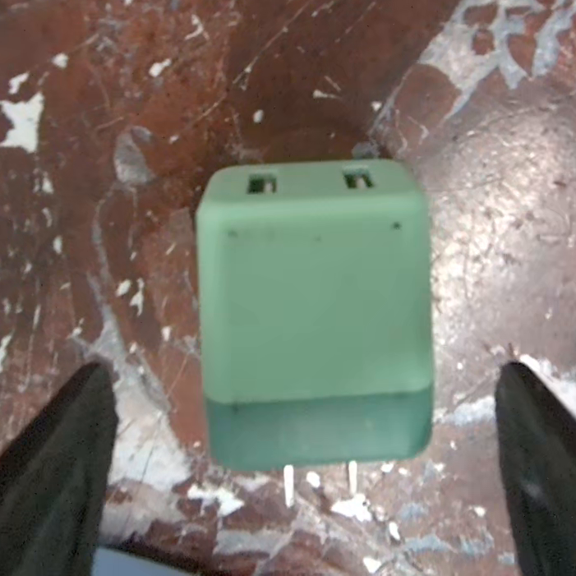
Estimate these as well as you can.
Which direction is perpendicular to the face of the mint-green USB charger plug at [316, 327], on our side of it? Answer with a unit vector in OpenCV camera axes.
x=0.01, y=0.44, z=-0.90
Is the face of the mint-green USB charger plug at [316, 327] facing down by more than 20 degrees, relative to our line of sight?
Yes.
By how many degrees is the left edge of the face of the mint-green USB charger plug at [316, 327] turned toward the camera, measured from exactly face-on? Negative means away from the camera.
4
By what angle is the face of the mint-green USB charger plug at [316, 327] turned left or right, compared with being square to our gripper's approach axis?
Right by 2 degrees.
